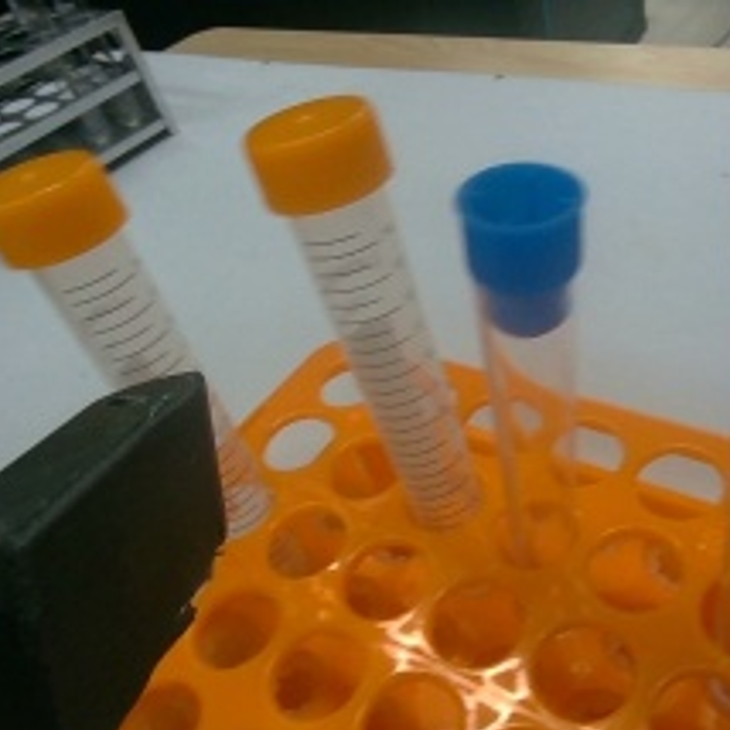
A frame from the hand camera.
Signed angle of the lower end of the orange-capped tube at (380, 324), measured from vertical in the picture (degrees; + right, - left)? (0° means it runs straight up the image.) 21
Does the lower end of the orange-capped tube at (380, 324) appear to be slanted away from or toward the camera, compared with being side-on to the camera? away from the camera
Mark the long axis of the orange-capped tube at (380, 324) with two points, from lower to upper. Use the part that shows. (457, 525) and (297, 105)
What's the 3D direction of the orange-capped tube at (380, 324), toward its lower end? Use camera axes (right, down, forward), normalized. (0.32, 0.77, 0.55)
